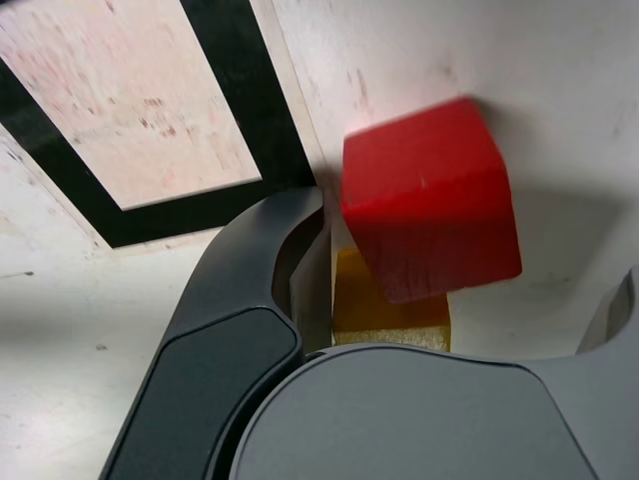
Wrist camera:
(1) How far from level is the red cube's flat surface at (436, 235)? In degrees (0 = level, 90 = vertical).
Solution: 6 degrees
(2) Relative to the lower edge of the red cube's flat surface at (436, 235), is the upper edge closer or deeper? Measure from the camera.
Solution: Closer
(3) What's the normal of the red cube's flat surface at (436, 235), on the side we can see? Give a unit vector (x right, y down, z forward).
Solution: (-0.08, 0.60, -0.80)
